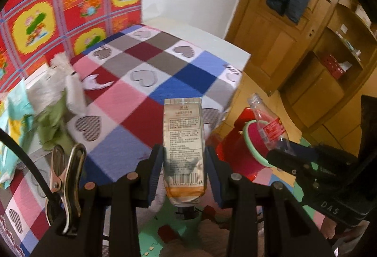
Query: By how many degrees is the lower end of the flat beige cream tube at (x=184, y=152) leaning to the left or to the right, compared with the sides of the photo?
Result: 1 degree right
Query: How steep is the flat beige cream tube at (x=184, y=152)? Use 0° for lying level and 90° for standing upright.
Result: 2 degrees
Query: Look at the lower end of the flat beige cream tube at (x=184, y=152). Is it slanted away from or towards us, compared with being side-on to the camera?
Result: towards
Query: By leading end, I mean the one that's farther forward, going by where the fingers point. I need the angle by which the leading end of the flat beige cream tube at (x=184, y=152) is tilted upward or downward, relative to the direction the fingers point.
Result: 43 degrees up
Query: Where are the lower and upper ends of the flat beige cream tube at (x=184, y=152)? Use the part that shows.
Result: (x=185, y=207) and (x=182, y=97)
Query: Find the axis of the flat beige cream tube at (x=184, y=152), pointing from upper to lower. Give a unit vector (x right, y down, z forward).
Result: [0.04, 0.91, -0.42]
